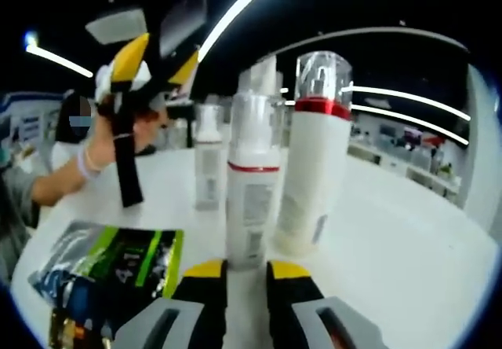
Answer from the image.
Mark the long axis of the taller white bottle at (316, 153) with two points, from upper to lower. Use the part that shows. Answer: (320, 50) and (294, 256)
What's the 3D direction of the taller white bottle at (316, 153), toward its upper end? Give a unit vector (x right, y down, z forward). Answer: (0.07, -0.97, -0.25)
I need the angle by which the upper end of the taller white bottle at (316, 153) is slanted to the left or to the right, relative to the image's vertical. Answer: 7° to the right.
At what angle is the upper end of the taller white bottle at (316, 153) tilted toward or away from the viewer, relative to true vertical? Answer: 3° away from the viewer.
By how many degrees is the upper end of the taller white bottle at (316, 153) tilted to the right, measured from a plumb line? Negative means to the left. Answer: -2
